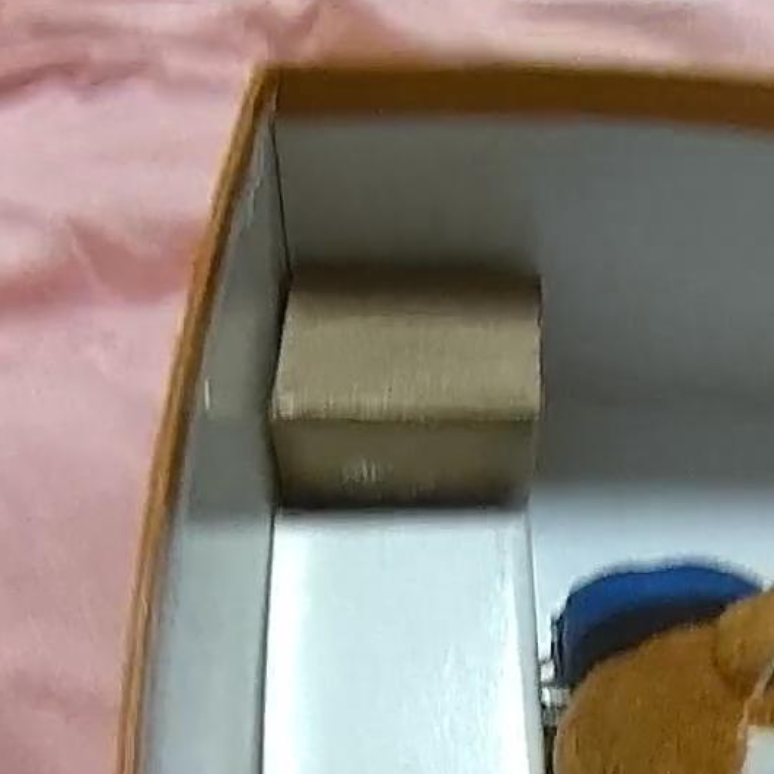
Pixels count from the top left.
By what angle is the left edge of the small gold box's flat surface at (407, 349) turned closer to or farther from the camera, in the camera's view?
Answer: 1 degree closer.
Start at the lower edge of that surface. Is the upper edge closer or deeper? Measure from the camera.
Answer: Deeper.
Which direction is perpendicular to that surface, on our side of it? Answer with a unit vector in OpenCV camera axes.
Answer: [0.00, -0.61, -0.79]
